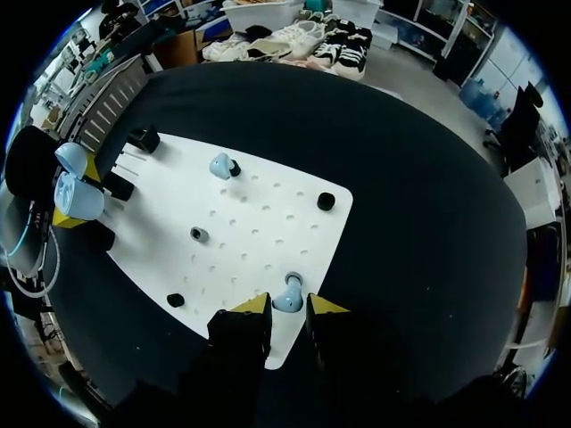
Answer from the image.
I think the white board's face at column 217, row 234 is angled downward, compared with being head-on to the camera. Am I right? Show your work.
Normal (right, down, forward): (-0.07, -0.26, -0.96)
Result: no

